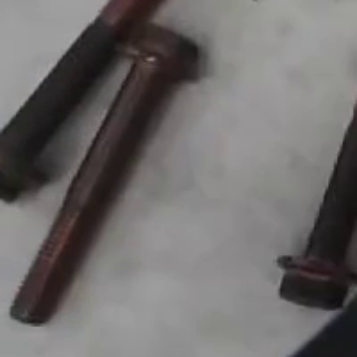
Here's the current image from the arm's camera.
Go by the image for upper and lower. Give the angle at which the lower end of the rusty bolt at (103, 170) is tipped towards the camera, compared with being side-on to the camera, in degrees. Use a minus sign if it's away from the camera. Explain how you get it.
Ends: lower (25, 322); upper (175, 33)
Axis, upper to lower (right, down, forward): (-0.40, 0.92, 0.02)
Result: -2

